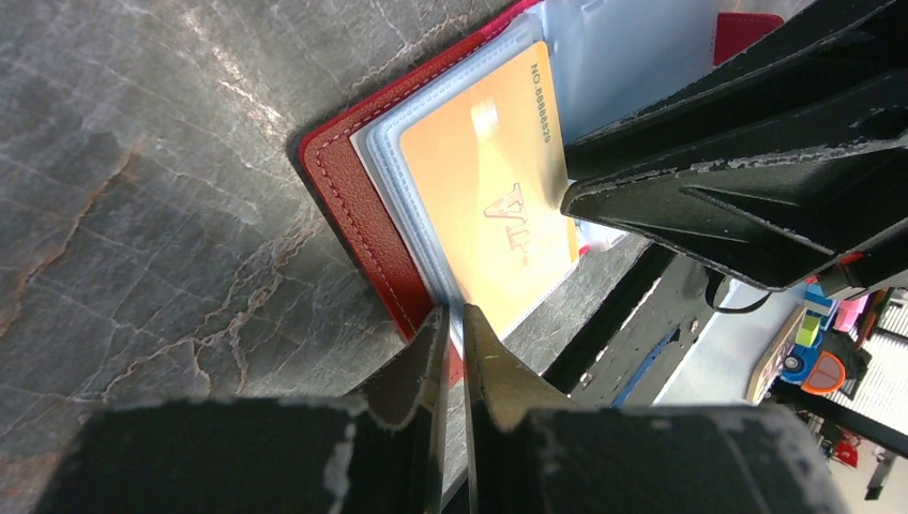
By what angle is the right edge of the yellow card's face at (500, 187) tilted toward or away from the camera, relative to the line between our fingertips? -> 38° away
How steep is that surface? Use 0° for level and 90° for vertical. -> 2°
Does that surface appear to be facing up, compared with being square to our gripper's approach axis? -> yes
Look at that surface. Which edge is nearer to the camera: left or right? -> left
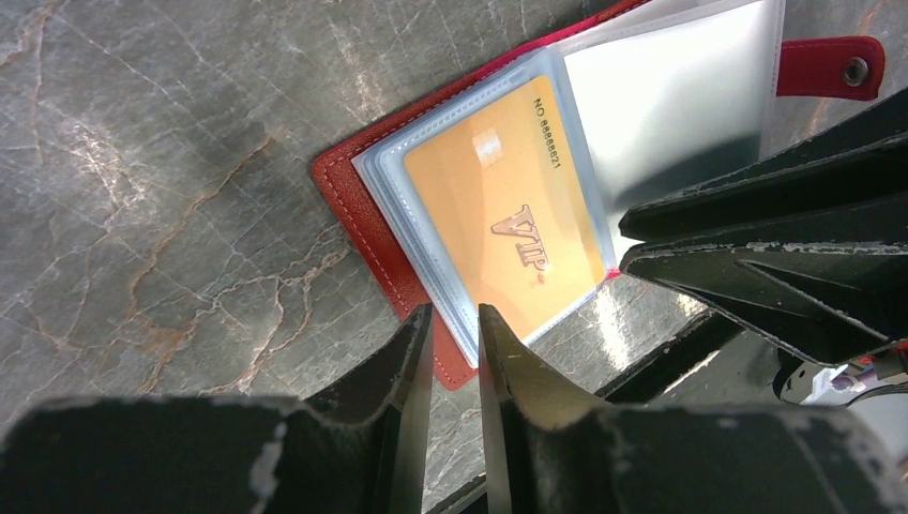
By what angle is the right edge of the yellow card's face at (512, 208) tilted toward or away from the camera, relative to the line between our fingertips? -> 25° away
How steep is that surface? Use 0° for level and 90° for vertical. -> 0°
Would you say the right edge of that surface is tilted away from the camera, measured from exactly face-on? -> yes
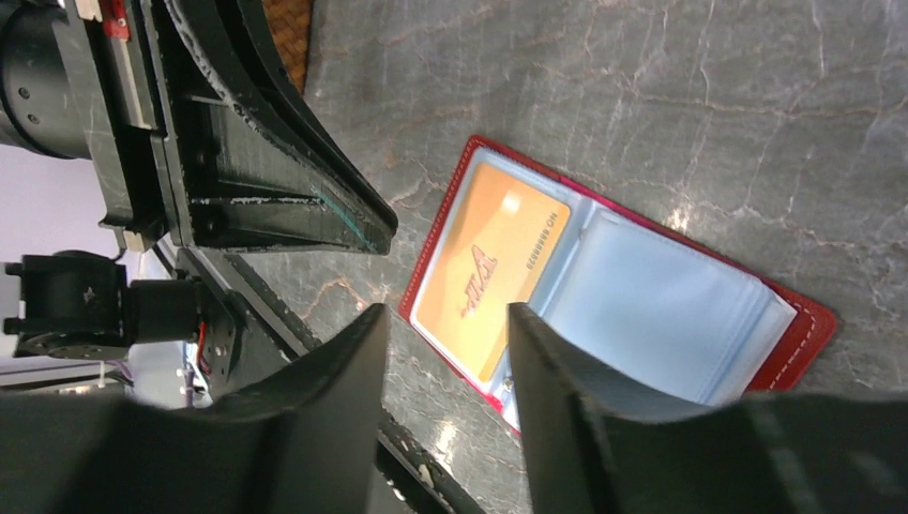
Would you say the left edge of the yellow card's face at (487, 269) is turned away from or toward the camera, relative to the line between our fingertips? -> away
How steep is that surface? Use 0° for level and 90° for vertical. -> 1°
